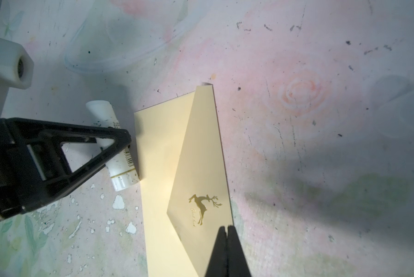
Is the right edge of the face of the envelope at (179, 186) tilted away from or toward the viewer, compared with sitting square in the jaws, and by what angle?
Toward by 20°
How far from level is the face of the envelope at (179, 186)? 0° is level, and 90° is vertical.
1°
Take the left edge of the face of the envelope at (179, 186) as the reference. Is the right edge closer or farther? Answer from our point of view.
Closer
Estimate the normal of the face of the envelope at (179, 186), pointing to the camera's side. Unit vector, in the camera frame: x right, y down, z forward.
[-0.44, -0.11, -0.89]
